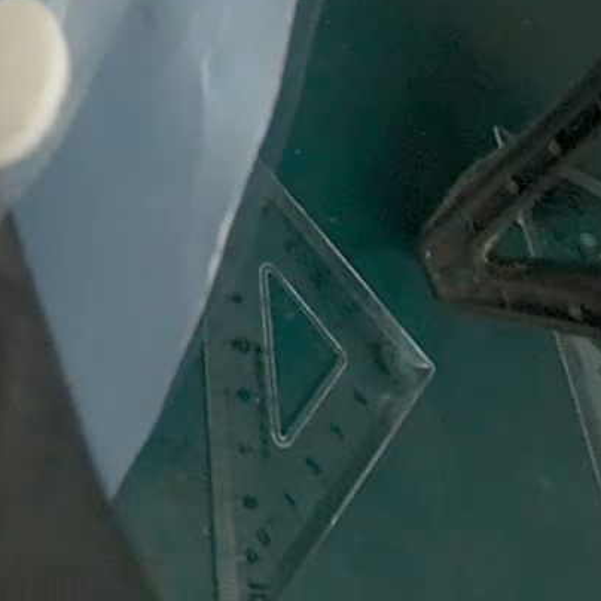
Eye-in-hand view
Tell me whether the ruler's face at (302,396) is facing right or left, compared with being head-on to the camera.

Right

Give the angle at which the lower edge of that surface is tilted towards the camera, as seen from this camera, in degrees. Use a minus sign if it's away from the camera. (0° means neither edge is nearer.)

0

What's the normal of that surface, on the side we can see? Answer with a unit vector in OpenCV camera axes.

[0.40, -0.07, -0.92]

